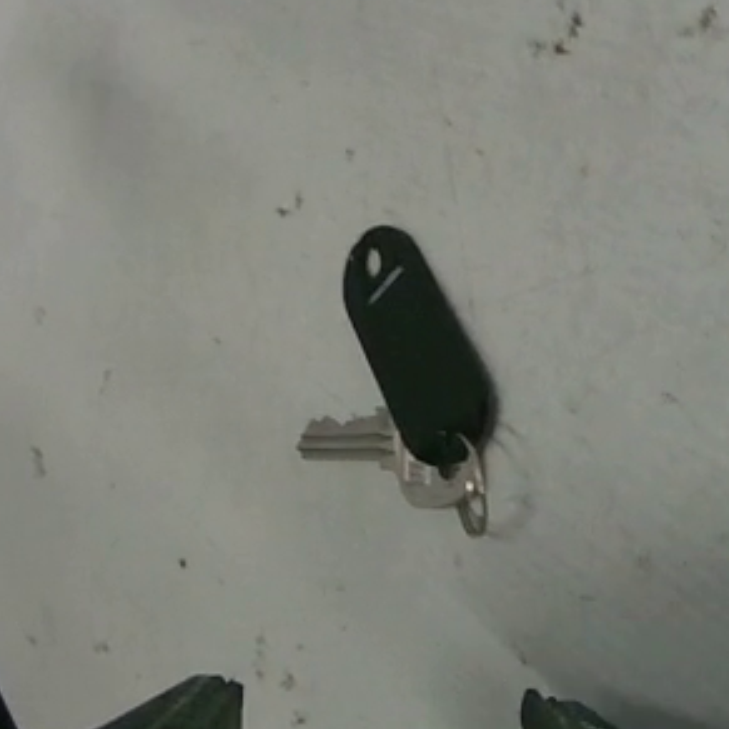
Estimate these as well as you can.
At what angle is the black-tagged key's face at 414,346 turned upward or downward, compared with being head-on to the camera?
0 degrees
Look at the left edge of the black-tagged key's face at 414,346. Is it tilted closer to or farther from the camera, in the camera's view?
farther from the camera
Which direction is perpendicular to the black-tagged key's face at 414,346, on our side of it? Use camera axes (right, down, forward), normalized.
(-0.75, 0.01, -0.66)
